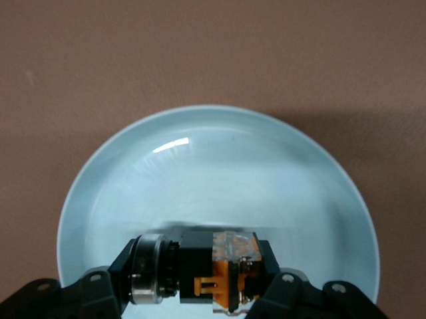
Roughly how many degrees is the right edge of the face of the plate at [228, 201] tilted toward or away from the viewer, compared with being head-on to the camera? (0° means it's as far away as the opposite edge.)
Toward the viewer by 4 degrees
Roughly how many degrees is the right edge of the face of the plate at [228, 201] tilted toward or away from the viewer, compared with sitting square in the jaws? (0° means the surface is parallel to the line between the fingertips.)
Toward the viewer by 7 degrees
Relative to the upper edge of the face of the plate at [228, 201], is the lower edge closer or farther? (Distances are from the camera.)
Farther
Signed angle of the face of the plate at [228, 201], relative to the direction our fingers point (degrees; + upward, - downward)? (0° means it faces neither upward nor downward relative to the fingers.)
-3
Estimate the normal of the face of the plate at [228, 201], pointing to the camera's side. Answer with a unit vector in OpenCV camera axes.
[-0.13, 0.13, -0.98]
